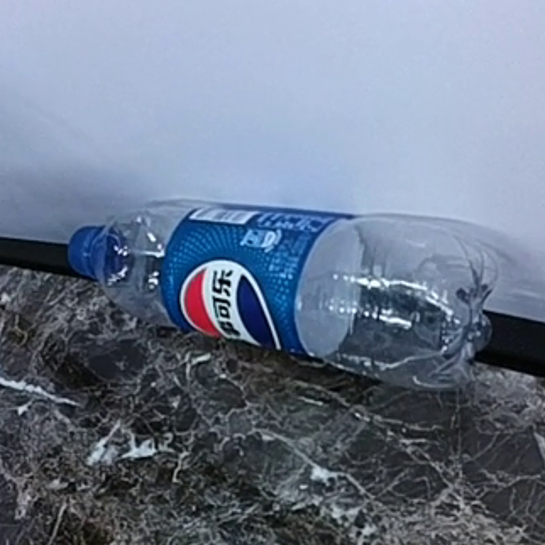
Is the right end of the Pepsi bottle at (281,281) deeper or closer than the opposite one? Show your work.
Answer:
Ends: right (491,323); left (69,247)
Axis, left to right (right, down, forward): [0.83, 0.14, -0.54]
Result: closer
